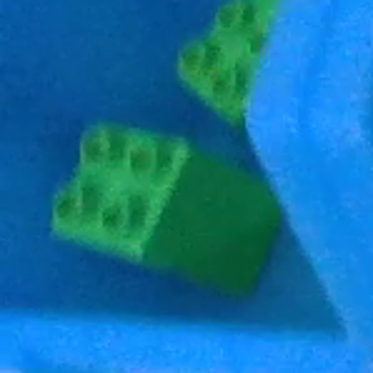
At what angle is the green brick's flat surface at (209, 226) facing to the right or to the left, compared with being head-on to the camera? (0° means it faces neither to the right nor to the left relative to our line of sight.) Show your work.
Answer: Normal (right, down, forward): [0.60, 0.14, -0.78]
Result: 39° right
